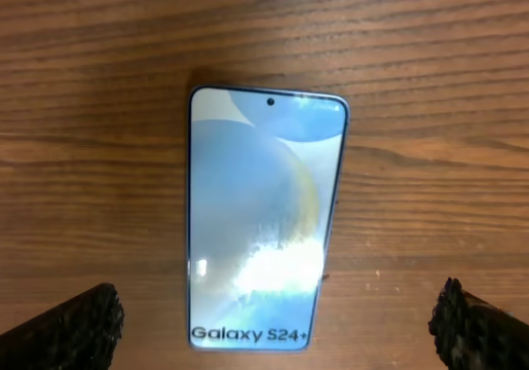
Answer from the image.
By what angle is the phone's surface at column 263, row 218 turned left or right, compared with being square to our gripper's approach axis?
4° right
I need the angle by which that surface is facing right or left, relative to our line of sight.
1° right
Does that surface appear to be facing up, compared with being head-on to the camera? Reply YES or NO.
NO
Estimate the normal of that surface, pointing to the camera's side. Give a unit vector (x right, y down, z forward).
[0.02, 0.36, -0.93]
